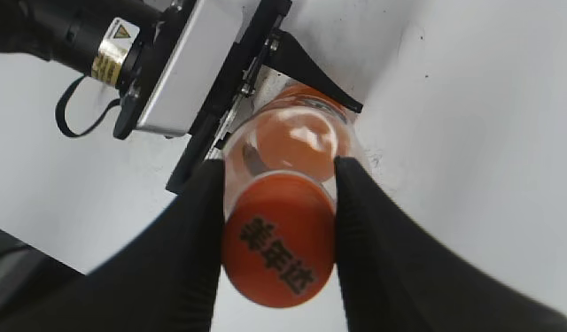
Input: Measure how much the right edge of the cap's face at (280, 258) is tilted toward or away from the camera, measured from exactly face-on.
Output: Away by 3°
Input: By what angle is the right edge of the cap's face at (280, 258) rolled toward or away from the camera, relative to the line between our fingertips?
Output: Away by 1°
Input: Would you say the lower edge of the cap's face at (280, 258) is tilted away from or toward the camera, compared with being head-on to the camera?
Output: Away
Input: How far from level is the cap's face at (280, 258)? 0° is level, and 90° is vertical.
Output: 14°
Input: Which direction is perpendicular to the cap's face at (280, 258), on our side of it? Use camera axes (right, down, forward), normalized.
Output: [0.05, 0.09, -0.99]
